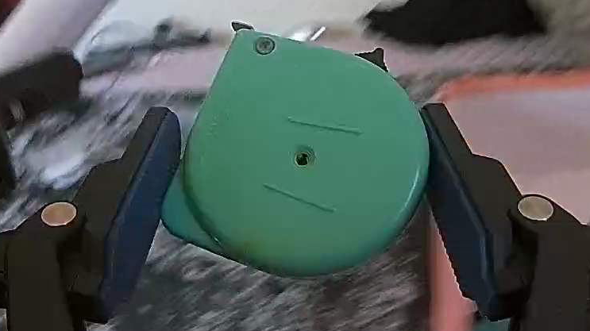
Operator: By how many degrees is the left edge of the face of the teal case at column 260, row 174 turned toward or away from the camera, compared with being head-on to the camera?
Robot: 7 degrees away.
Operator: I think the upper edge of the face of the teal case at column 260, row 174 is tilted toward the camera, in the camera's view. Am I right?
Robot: No.
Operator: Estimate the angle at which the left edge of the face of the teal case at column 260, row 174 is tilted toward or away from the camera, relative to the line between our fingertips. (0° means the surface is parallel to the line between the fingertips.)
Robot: 4 degrees away.
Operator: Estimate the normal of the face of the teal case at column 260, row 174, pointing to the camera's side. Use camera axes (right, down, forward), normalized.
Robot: [-0.06, -0.20, -0.98]
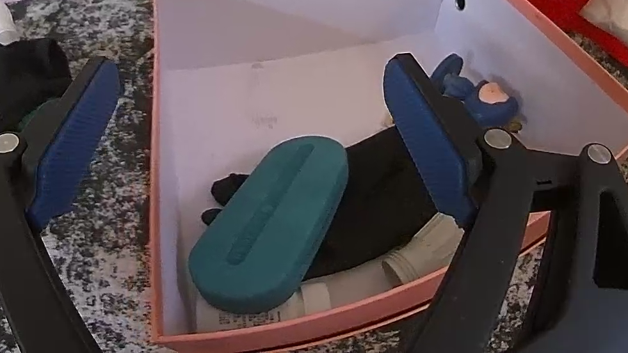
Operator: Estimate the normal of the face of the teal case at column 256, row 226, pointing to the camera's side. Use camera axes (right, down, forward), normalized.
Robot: [0.03, -0.70, -0.71]
